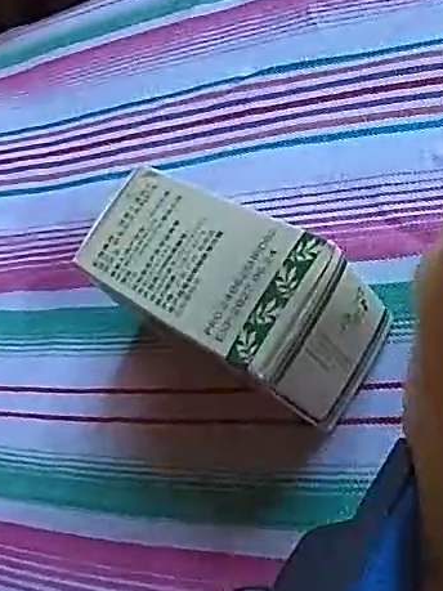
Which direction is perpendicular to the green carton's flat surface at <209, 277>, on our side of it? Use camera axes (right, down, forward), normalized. [-0.54, -0.47, -0.70]
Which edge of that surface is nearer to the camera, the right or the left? right
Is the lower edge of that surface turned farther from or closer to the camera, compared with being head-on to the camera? closer
